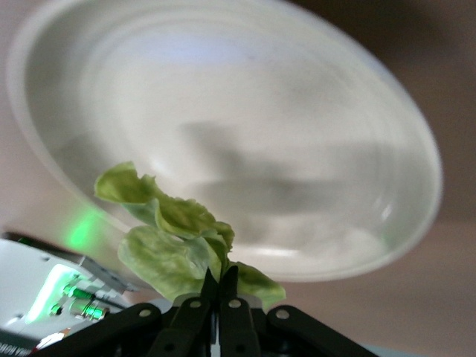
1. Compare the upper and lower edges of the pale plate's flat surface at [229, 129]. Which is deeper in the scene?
Lower
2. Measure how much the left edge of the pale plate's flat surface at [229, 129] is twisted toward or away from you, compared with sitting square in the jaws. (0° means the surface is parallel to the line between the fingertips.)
16° away
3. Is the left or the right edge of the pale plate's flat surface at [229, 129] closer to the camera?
Right
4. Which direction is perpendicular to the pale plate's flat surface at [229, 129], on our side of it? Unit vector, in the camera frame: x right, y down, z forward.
(-0.27, 0.76, -0.59)
